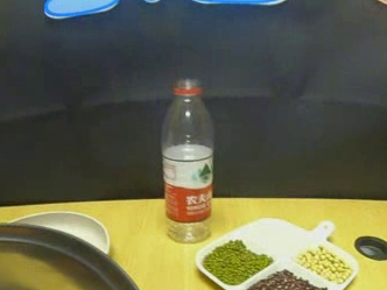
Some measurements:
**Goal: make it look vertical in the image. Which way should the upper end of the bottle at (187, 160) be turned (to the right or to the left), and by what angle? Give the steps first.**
Ends: upper (186, 79); lower (188, 241)
Result: Turn it to the right by 1 degree.

